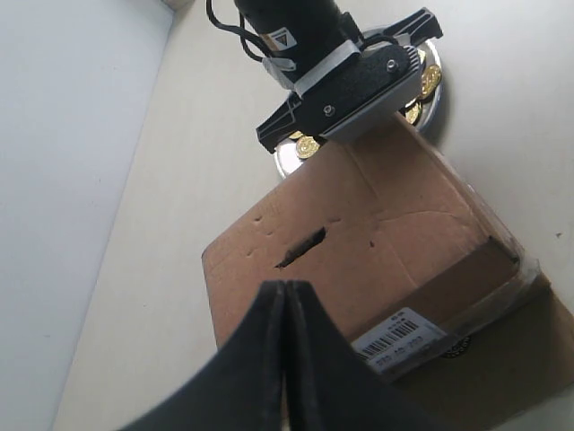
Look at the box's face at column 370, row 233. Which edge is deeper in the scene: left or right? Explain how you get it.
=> Normal (right, down, forward): x=-0.63, y=-0.35, z=-0.69
Result: the left edge
